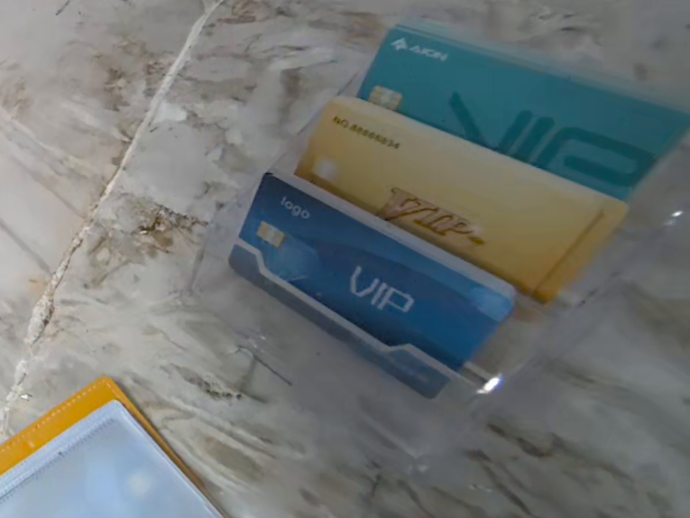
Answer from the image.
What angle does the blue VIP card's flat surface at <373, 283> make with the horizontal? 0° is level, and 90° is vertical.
69°
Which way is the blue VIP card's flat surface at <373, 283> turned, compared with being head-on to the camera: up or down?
down
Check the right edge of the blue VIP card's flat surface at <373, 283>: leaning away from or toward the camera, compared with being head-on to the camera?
toward
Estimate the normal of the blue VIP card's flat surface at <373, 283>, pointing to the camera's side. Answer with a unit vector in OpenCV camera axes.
[-0.50, 0.39, -0.77]
